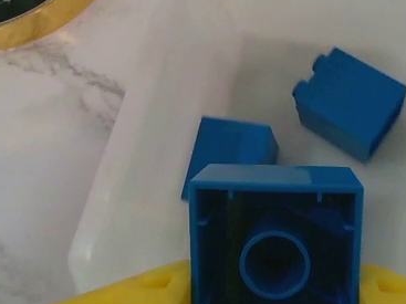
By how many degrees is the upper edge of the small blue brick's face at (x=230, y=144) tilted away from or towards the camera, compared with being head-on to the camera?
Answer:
away by 18 degrees
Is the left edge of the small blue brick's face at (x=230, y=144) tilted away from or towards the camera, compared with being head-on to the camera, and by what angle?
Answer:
away by 14 degrees
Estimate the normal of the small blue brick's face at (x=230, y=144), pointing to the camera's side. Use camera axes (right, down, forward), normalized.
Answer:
[-0.29, -0.28, -0.91]
